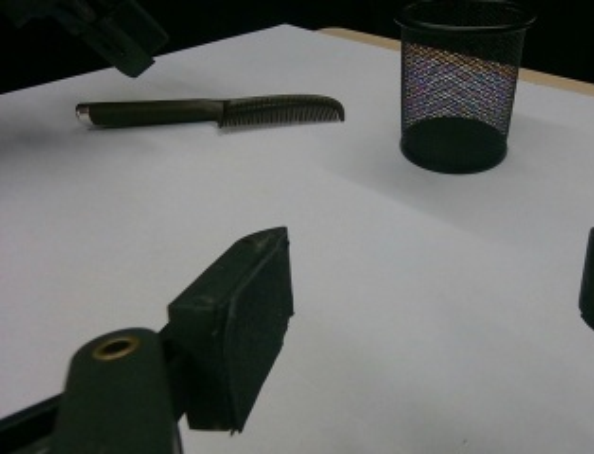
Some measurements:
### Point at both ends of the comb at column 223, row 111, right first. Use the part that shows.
column 343, row 108 and column 76, row 115

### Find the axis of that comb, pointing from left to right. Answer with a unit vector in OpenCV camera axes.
(0.99, -0.05, -0.15)

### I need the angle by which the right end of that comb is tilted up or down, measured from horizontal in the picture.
2 degrees up

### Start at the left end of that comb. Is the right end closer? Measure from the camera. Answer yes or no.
Yes

